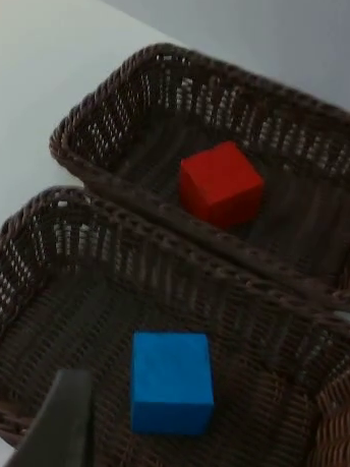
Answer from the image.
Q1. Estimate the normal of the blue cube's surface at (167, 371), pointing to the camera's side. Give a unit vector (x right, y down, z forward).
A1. (0.11, -0.61, -0.78)

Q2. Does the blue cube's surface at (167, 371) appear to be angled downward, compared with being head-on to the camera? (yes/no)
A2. No

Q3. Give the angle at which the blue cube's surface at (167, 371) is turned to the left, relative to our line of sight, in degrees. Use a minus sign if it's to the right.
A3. -7

